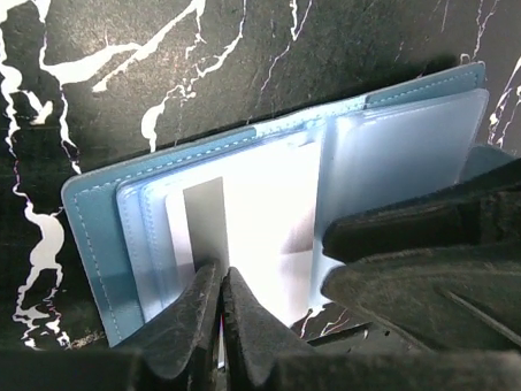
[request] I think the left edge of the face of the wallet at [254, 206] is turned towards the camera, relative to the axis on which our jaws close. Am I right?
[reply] Yes.
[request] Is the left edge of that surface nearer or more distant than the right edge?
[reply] Nearer.
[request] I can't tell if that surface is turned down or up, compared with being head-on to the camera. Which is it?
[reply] Down.
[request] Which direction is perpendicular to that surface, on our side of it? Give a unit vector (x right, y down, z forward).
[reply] [0.52, 0.46, -0.72]
